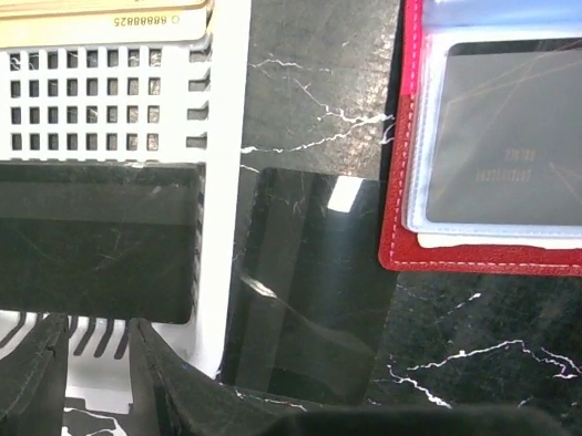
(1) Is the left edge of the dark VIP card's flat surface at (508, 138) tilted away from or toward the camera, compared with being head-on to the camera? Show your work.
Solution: Normal (right, down, forward): (0.16, 0.10, -0.98)
Result: Toward the camera.
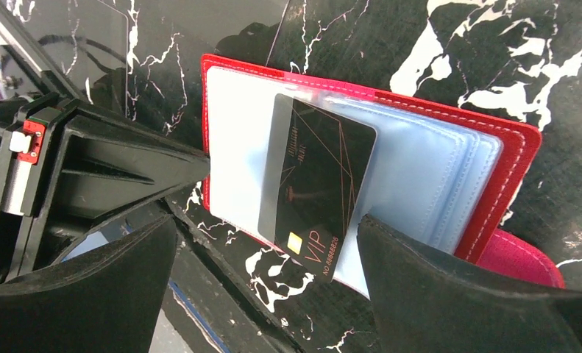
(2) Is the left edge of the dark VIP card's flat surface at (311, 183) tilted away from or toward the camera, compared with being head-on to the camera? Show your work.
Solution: Normal (right, down, forward): (-0.59, 0.32, -0.74)
Result: Away from the camera.
